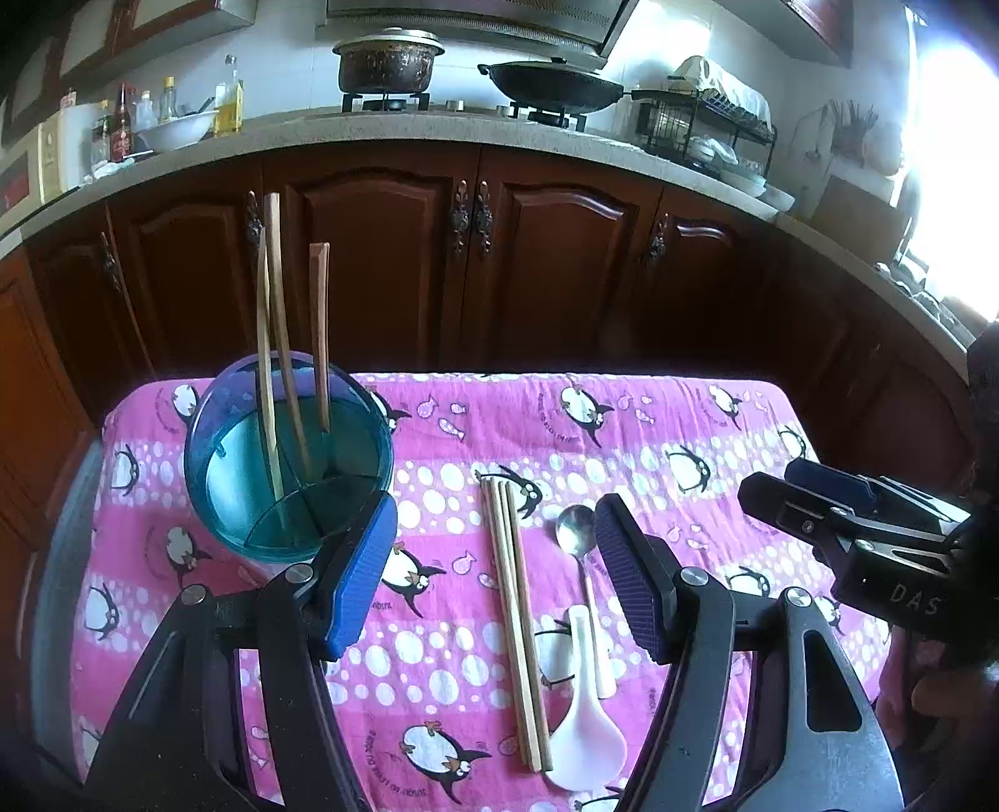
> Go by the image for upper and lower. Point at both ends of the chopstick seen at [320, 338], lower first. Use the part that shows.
[326, 433] and [320, 242]
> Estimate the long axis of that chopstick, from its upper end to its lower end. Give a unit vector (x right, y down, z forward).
x=-0.11, y=0.91, z=0.39
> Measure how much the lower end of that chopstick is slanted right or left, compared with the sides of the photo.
Right by 2 deg.
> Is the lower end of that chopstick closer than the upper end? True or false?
False.
